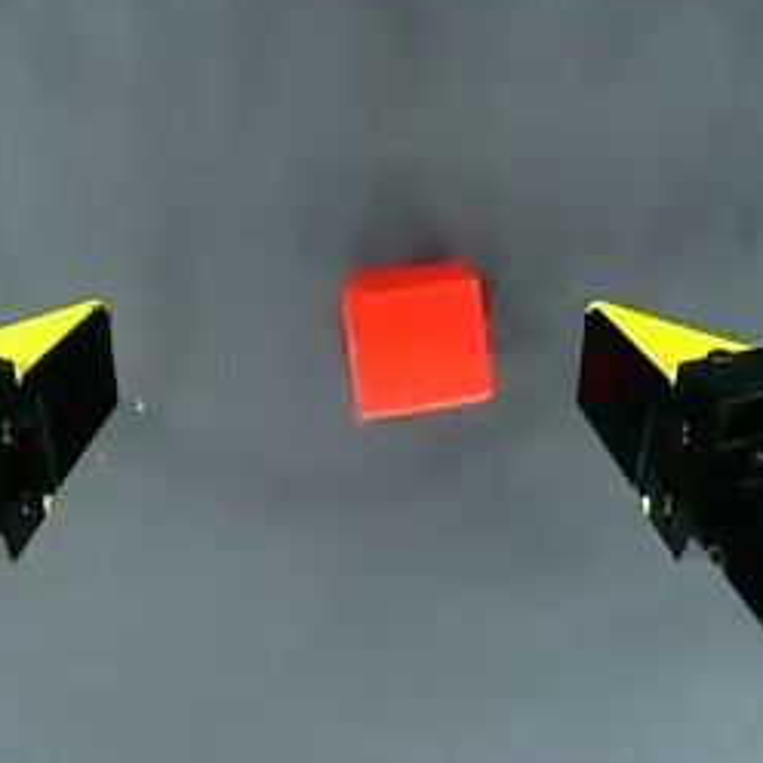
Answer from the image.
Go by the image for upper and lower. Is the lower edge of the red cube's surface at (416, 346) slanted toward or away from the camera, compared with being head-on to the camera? away
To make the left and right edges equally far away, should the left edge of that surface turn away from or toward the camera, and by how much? turn it away from the camera by 7°
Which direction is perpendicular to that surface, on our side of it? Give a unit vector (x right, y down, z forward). [0.07, 0.32, -0.94]
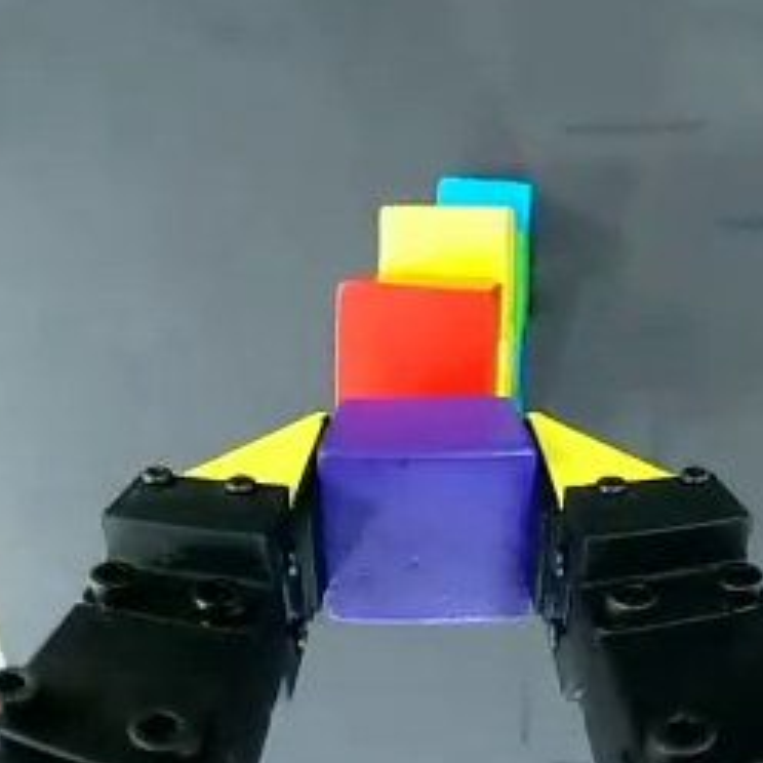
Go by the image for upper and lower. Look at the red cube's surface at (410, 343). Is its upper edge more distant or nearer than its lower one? nearer
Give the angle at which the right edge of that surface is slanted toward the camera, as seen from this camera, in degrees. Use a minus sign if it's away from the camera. 10
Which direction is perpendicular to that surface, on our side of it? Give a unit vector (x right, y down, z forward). [-0.22, 0.24, -0.95]
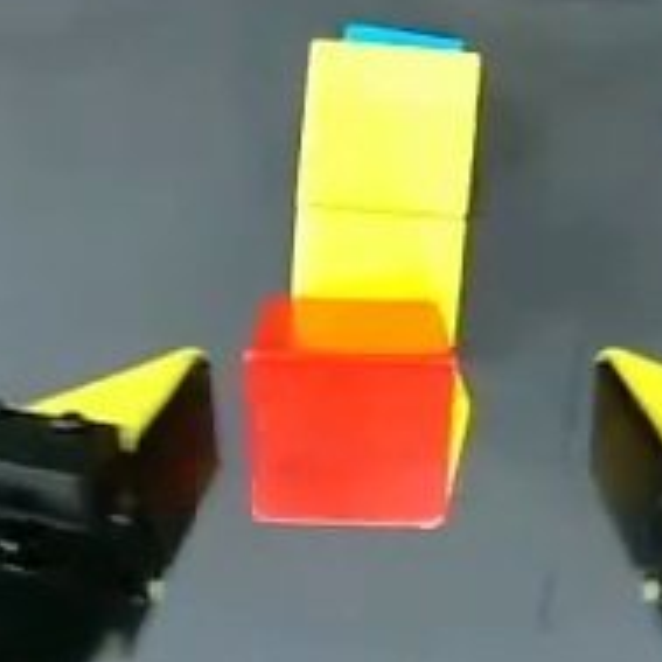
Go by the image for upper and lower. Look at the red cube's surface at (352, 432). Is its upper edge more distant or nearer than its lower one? nearer
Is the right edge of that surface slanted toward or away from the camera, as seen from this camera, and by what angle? toward by 2°
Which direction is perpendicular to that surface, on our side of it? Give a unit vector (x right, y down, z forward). [-0.05, 0.33, -0.94]
